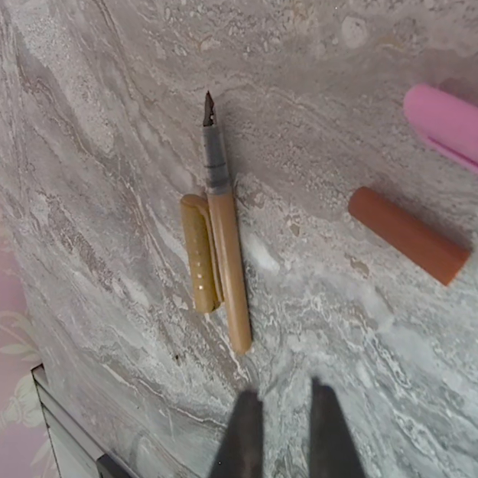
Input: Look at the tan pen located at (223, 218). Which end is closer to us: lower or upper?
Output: The upper end.
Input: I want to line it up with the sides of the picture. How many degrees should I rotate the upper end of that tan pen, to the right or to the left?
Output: Turn it to the right by 8°.
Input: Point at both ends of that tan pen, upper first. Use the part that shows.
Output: (205, 92) and (242, 354)
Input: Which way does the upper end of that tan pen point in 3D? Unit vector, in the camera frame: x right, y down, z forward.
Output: (-0.14, -0.90, -0.40)
